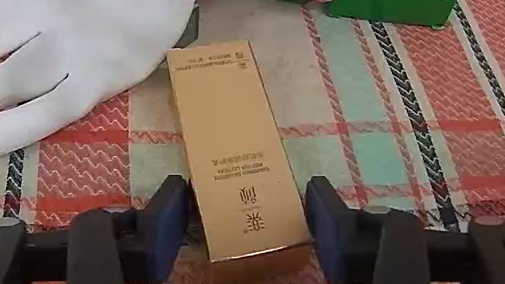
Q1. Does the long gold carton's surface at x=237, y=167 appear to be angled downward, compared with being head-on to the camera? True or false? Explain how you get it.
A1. Normal (right, down, forward): (0.02, -0.49, -0.87)
Result: false

